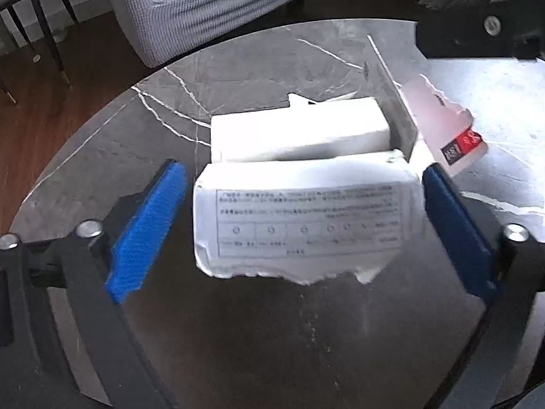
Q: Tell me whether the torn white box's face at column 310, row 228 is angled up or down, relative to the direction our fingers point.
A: Up.
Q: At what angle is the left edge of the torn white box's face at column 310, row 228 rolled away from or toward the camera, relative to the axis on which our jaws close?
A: 0 degrees.
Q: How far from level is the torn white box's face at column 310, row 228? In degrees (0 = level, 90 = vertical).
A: 25 degrees.
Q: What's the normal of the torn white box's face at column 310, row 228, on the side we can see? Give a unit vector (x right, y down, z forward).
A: (-0.07, 0.01, -1.00)
